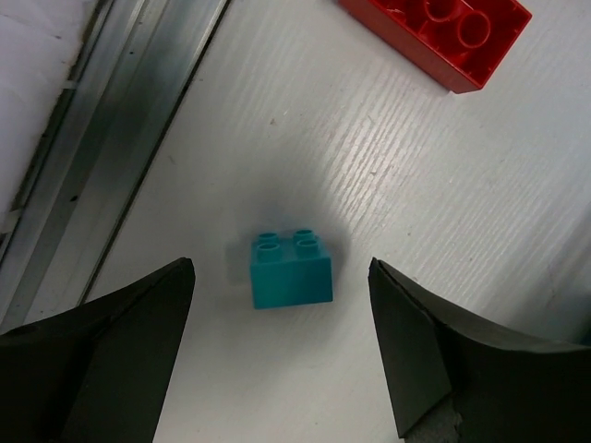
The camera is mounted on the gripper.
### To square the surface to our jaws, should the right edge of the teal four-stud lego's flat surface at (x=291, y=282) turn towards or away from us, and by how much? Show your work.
Normal (right, down, forward): [0.08, 0.21, -0.97]
Line between the fingertips: [1.00, 0.01, 0.00]
Result: turn it towards us by 5°

